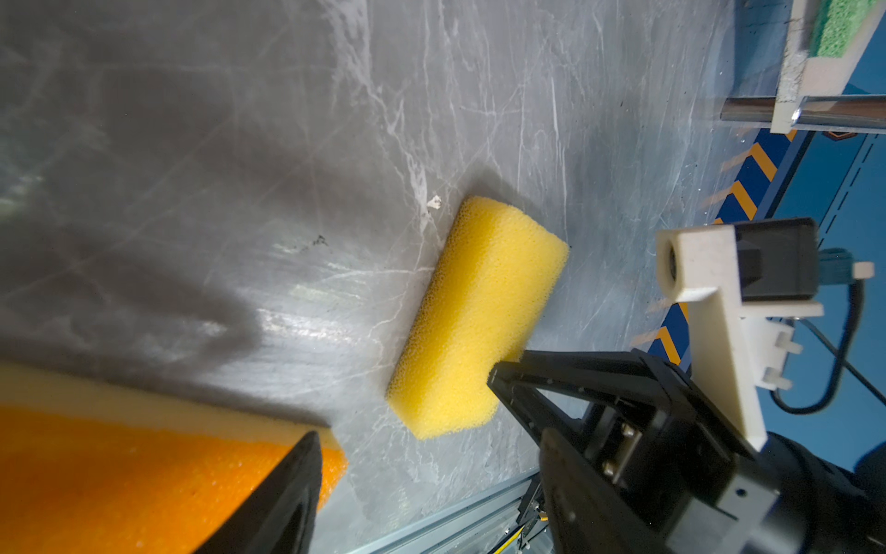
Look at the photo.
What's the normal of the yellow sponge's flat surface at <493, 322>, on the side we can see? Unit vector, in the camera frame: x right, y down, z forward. x=0.59, y=0.38, z=-0.71
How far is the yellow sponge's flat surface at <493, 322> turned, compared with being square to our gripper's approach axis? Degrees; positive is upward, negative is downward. 0
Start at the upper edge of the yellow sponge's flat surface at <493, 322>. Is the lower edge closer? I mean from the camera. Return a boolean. False
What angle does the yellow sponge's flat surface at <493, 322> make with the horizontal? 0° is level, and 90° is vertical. 5 deg.
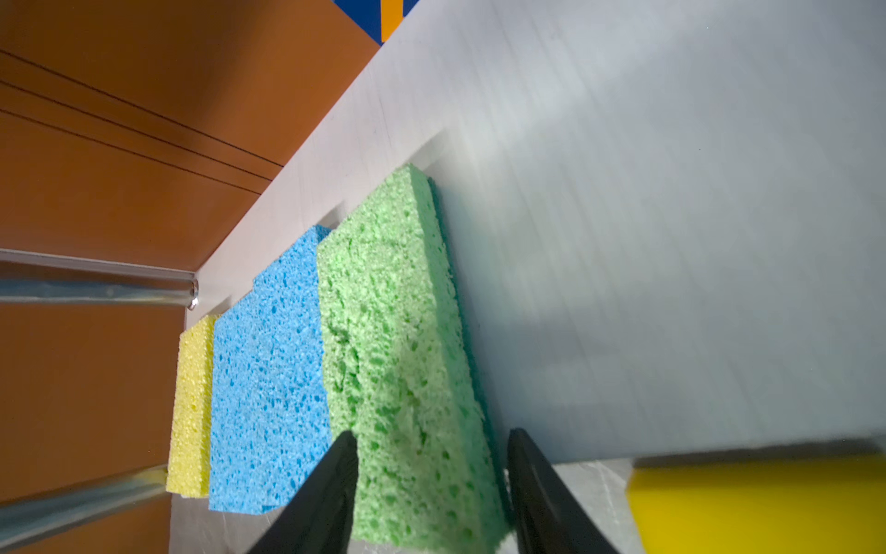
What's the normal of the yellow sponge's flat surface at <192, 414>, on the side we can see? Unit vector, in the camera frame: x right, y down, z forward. x=-0.59, y=-0.12, z=-0.80
